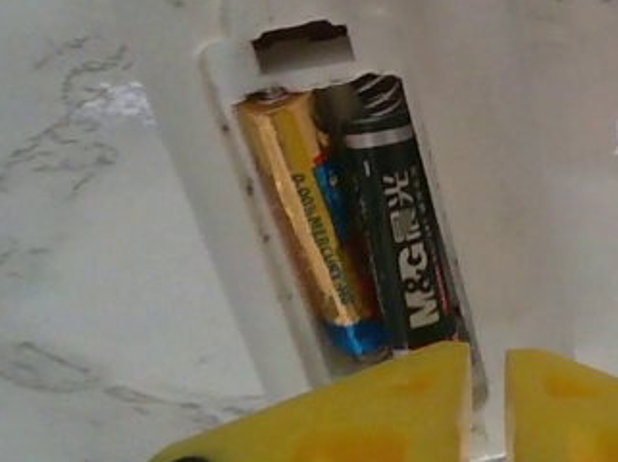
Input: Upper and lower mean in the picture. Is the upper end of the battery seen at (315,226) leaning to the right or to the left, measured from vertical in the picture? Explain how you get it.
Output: Ends: upper (268,92); lower (363,365)
Result: left
